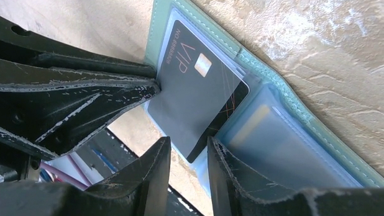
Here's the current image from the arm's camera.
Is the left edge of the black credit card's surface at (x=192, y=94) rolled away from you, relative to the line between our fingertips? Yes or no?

yes

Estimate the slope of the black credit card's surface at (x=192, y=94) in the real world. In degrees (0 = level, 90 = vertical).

4 degrees

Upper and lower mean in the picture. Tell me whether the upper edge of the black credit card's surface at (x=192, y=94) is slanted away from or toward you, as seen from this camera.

toward me

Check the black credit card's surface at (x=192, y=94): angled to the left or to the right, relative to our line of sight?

to the left

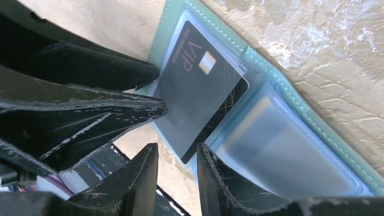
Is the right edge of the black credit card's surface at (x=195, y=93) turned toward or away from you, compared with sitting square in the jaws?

toward me

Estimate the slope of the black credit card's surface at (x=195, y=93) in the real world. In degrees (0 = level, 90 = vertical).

5 degrees

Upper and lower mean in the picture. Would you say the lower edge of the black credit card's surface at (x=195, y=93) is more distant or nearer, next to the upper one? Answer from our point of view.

more distant

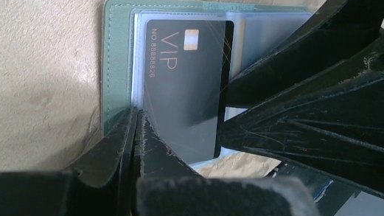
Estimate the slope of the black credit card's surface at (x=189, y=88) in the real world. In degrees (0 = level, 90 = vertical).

6 degrees

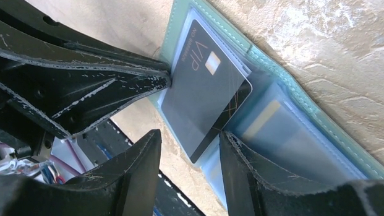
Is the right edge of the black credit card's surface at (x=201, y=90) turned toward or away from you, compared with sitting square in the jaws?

toward me

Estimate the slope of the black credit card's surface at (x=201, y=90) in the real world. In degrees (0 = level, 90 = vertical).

8 degrees

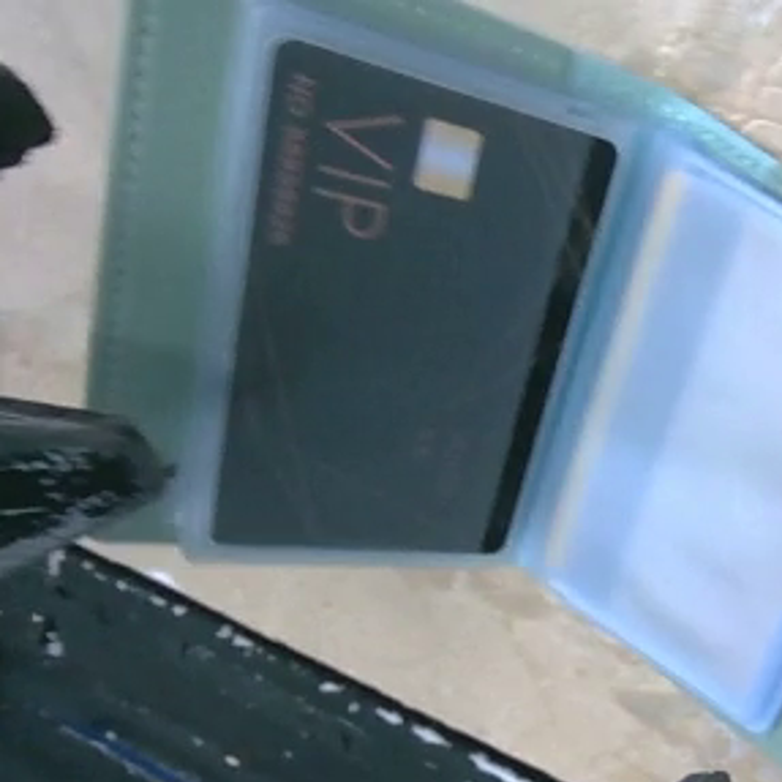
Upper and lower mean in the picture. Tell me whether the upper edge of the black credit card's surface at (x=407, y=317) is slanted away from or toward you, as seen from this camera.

toward me

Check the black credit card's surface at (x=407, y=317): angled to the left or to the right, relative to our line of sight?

to the right

